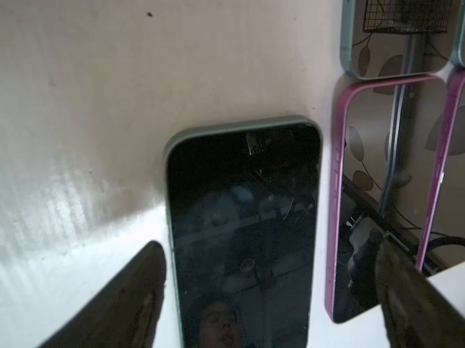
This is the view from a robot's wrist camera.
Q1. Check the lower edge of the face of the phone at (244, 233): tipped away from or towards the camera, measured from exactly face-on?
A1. Away from the camera

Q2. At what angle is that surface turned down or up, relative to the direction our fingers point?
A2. 10 deg up

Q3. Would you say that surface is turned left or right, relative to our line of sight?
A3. Right

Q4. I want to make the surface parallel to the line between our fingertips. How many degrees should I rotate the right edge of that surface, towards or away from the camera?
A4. Turn it 22 deg towards the camera

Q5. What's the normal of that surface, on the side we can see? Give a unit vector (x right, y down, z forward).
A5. [0.25, 0.47, -0.84]

